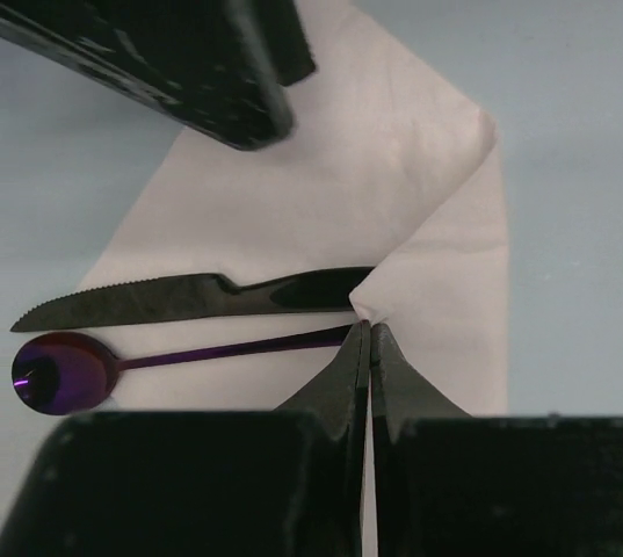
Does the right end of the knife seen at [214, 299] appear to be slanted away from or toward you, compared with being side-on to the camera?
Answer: toward
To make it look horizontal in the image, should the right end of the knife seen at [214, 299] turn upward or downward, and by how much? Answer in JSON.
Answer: {"turn": "down", "degrees": 3}
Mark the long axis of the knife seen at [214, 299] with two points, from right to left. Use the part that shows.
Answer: [374, 289] and [9, 311]
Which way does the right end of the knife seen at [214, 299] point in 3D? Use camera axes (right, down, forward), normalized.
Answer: [0.93, -0.07, -0.37]
